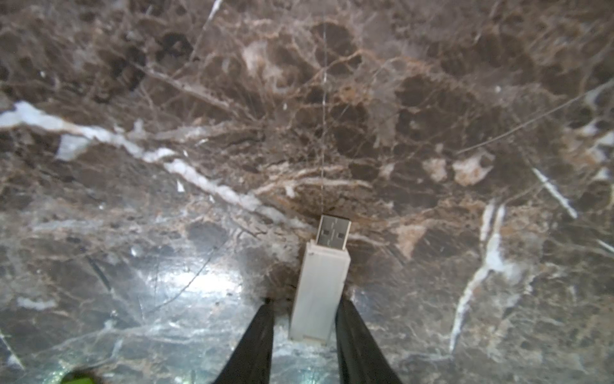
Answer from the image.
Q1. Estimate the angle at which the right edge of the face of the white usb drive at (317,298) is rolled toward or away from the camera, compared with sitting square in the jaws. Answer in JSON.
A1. {"direction": "toward", "degrees": 1}

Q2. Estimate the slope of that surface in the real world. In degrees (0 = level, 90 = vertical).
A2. 3 degrees.

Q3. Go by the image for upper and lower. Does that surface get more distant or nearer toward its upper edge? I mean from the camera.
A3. Nearer.

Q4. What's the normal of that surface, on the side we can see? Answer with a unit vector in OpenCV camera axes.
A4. [-0.02, 0.19, -0.98]

